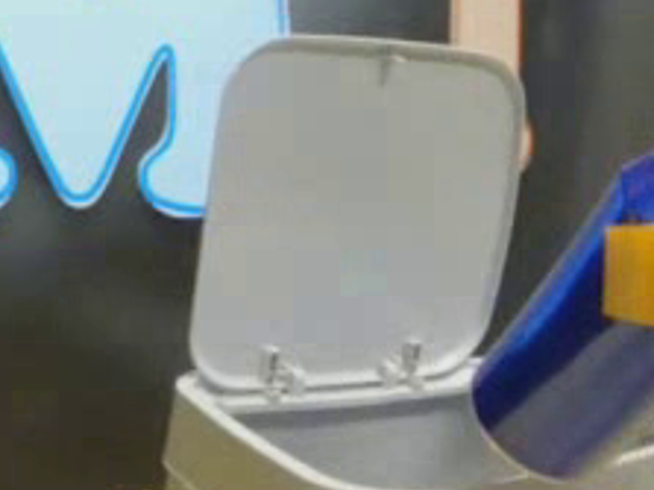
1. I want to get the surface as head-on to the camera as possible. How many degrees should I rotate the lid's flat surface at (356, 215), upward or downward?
Turn it 6° up
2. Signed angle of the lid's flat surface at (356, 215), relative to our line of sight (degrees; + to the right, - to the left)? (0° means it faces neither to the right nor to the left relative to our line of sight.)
35
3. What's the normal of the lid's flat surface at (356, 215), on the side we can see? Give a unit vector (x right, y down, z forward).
(0.54, 0.13, -0.83)
